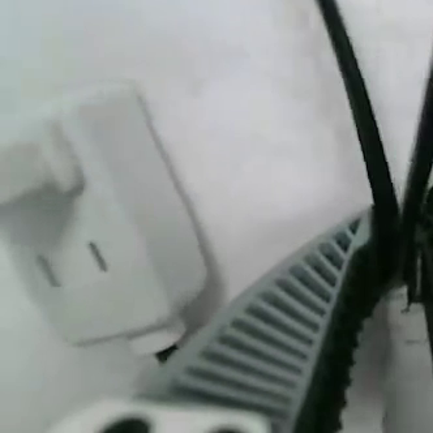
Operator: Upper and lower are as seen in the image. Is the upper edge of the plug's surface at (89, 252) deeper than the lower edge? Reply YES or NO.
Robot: NO
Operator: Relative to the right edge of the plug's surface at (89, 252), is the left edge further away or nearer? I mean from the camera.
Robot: further away
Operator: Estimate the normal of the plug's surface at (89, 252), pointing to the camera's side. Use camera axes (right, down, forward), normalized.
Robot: x=-0.41, y=0.47, z=-0.78
